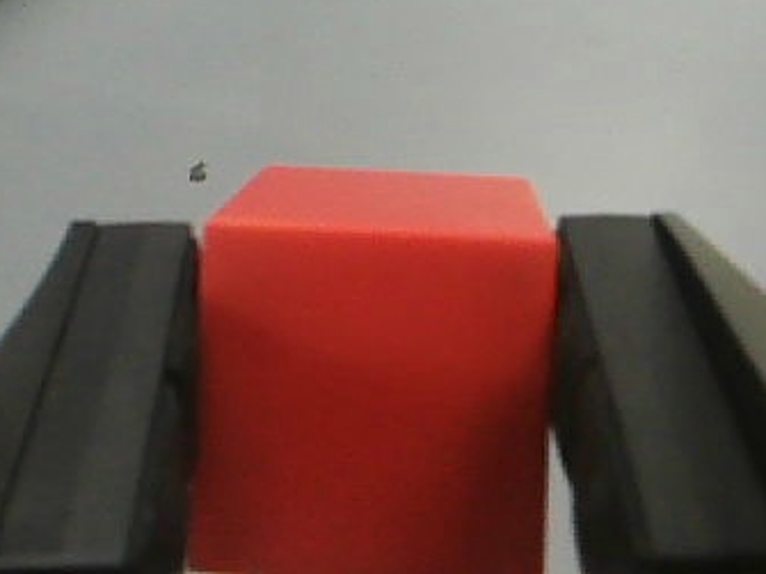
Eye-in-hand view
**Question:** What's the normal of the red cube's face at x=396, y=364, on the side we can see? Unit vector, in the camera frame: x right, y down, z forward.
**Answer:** (0.01, 0.44, -0.90)

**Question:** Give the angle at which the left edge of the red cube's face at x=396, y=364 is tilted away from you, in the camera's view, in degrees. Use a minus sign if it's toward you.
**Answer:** -1

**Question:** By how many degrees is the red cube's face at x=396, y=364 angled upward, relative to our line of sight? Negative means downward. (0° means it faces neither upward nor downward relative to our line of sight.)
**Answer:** -29

